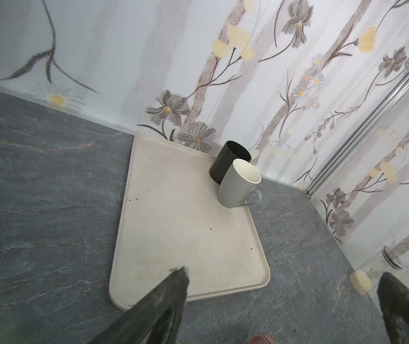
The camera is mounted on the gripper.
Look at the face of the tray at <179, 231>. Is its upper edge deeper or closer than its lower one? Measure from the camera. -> deeper
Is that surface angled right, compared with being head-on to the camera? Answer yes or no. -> yes
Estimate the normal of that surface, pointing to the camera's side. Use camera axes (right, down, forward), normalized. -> [0.43, -0.71, -0.55]
